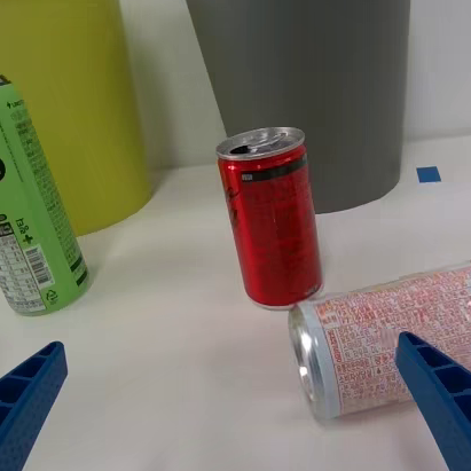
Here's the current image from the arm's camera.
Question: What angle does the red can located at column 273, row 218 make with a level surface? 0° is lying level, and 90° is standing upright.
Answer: 89 degrees

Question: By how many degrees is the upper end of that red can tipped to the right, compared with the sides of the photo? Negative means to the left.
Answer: -9

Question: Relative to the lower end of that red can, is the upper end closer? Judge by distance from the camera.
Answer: Yes

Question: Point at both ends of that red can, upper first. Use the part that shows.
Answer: column 259, row 129 and column 286, row 307

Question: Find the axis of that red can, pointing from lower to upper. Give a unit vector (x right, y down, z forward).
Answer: (-0.17, -0.88, -0.44)

